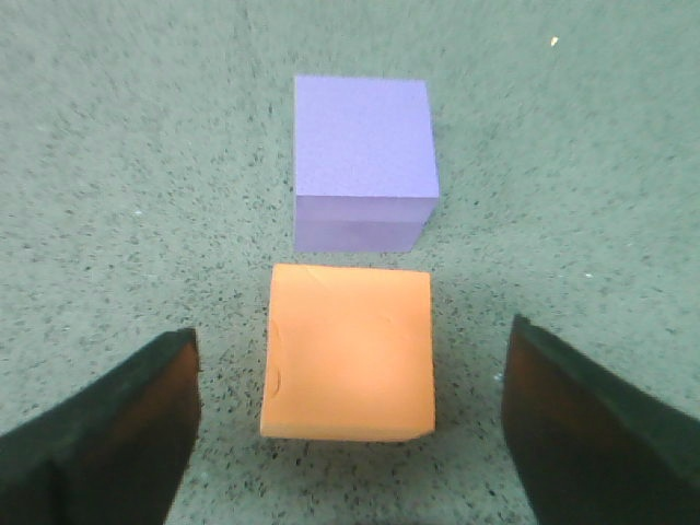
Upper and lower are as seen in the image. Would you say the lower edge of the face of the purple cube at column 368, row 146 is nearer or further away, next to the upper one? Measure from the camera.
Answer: Nearer.
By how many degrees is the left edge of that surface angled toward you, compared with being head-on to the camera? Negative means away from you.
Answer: 8
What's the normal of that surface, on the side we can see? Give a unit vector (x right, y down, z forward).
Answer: [0.09, -0.35, -0.93]
